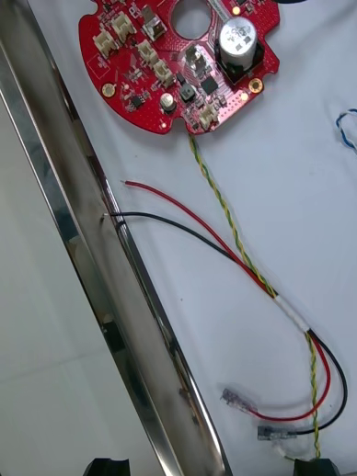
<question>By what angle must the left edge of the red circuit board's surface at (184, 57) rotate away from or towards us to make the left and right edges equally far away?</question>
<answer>Turn it 8° towards us.</answer>
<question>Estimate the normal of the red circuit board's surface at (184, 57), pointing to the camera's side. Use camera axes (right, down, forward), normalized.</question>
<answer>(-0.15, -0.03, -0.99)</answer>
